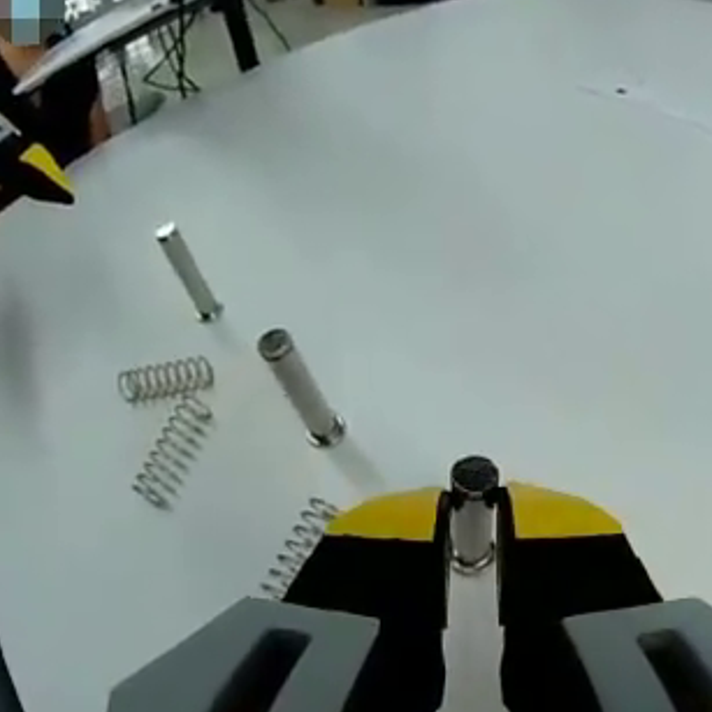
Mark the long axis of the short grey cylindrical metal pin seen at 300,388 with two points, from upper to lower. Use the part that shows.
268,331 and 335,444
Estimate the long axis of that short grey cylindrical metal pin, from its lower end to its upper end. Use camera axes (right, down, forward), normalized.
x=-0.25, y=-0.62, z=-0.75
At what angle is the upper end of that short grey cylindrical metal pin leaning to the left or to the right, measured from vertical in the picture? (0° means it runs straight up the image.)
31 deg left.
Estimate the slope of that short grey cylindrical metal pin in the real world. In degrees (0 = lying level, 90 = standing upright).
89 deg.
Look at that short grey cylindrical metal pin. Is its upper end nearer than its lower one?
Yes.
